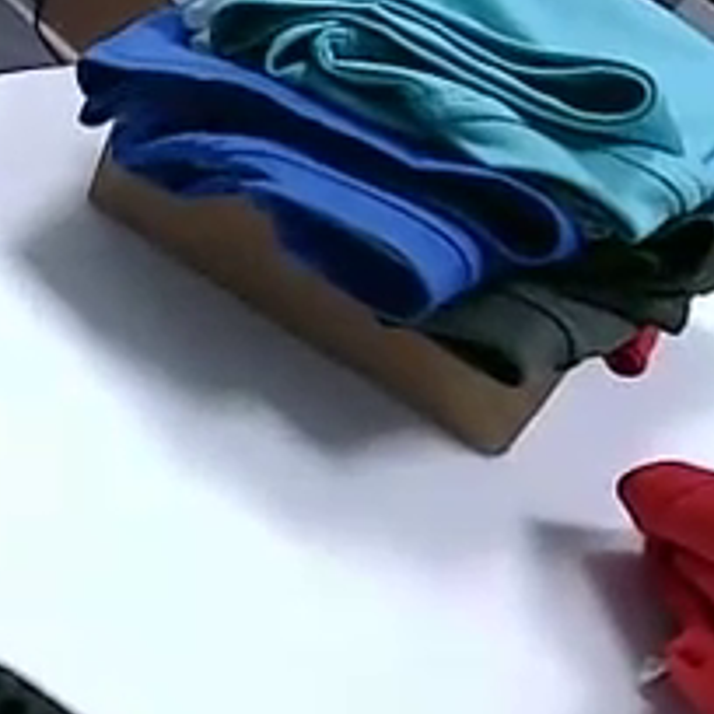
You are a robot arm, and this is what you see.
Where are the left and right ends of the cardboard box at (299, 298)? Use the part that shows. (96, 166) and (517, 438)
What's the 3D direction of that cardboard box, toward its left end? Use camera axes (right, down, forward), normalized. x=-0.82, y=-0.57, z=0.01
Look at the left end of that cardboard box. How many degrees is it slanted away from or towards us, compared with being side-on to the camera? 4° away
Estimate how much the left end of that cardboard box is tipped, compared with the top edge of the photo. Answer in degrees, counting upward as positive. 33
